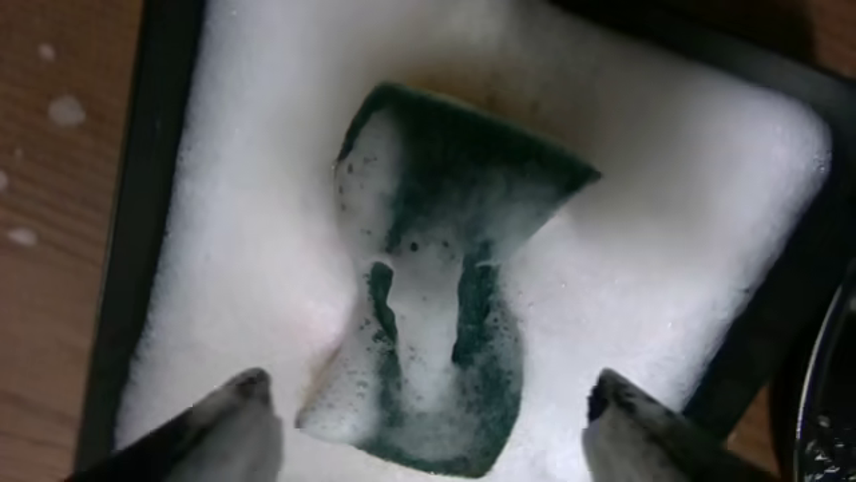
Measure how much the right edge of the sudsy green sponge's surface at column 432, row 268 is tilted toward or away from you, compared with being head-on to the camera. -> 4 deg toward me
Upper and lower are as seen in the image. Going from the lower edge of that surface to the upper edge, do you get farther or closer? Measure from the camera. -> closer
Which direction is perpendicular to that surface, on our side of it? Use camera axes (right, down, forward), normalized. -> (-0.08, 0.28, -0.96)
